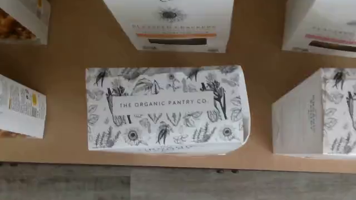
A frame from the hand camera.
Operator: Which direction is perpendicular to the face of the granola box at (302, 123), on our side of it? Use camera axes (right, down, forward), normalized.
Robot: x=-1.00, y=0.01, z=0.07
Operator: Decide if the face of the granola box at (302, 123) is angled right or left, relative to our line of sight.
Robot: Left.
